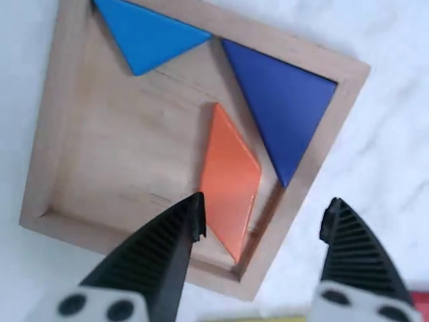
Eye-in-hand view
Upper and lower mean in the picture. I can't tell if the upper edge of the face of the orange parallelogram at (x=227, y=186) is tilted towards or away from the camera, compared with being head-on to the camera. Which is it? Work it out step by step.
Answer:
Normal (right, down, forward): (-0.07, 0.29, -0.95)
Result: Towards.
